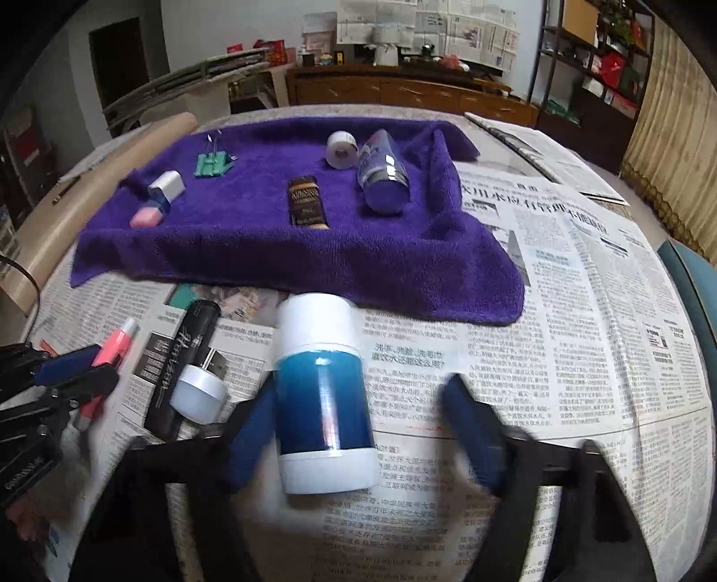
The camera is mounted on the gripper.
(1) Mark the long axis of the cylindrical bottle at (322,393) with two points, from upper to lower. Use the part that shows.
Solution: (315,293) and (333,492)
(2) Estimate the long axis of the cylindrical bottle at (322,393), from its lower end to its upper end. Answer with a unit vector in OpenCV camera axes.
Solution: (-0.13, -0.82, 0.56)
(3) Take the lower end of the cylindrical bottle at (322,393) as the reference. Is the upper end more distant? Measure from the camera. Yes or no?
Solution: Yes
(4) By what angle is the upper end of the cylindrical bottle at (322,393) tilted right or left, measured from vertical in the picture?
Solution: Left by 5°
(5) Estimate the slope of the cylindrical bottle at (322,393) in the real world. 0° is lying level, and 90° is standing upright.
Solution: 3°
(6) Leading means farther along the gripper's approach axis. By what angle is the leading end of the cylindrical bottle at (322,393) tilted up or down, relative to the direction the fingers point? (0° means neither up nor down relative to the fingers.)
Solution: Up by 44°
